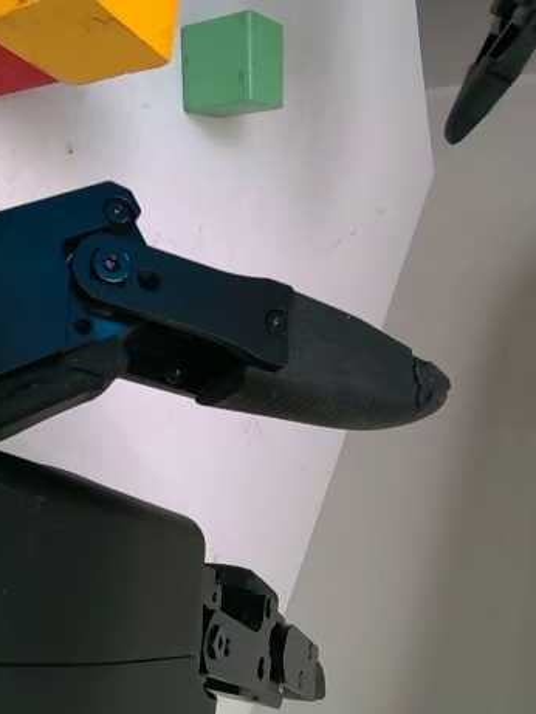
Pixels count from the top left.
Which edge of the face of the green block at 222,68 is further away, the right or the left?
left

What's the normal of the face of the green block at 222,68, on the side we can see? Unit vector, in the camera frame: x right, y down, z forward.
[-0.41, 0.23, -0.88]

